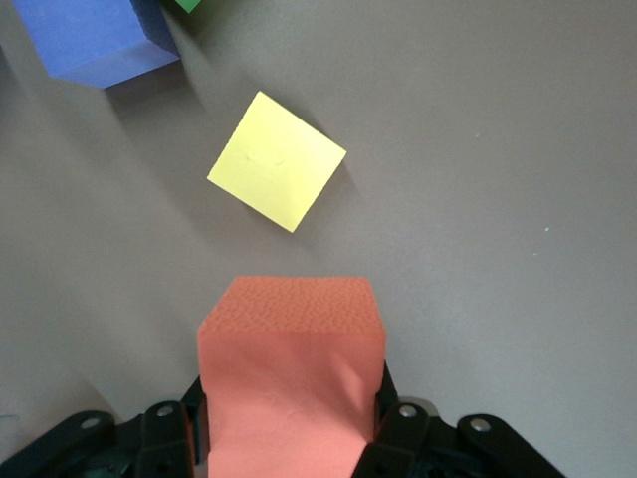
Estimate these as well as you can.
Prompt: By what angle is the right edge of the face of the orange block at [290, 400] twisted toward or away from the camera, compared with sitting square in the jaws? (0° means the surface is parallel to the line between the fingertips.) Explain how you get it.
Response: Normal (right, down, forward): [0.01, 0.19, -0.98]
Line between the fingertips: [1.00, -0.02, -0.01]
Result: 1° away

